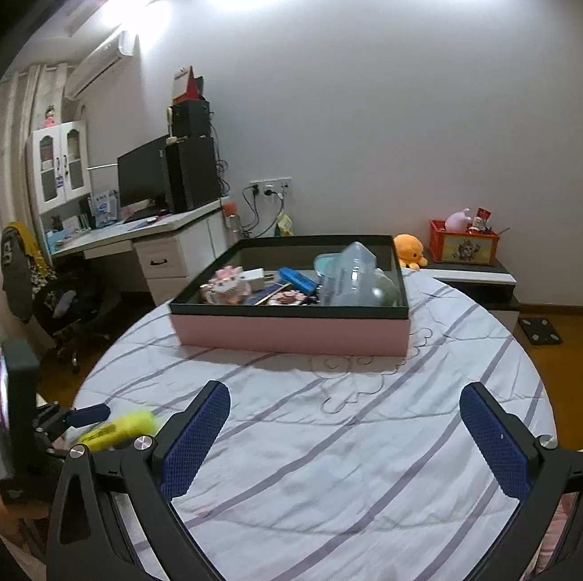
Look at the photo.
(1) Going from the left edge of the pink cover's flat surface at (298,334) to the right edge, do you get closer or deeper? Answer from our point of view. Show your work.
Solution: Normal (right, down, forward): [-0.25, 0.45, -0.86]
Result: closer
